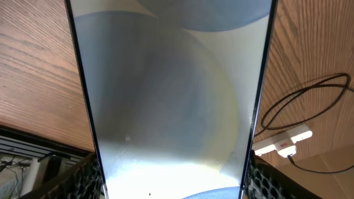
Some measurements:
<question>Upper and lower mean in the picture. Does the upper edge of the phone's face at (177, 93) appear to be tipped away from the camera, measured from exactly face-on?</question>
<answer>no</answer>
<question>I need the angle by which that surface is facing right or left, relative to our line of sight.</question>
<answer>0 deg</answer>
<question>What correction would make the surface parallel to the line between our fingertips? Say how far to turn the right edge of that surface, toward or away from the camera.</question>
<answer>0 deg</answer>
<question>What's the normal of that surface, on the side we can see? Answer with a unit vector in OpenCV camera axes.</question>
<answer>(0.00, 0.38, -0.92)</answer>
